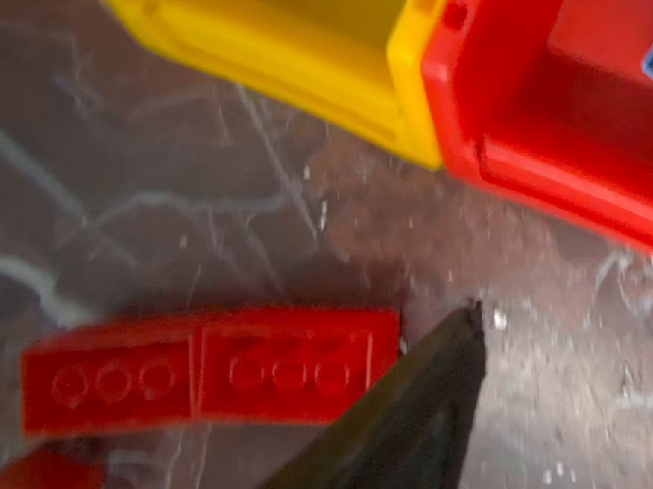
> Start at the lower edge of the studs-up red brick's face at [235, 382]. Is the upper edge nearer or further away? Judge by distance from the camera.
nearer
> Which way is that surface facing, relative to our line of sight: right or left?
left
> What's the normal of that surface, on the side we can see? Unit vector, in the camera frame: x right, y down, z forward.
[-0.56, 0.22, -0.80]
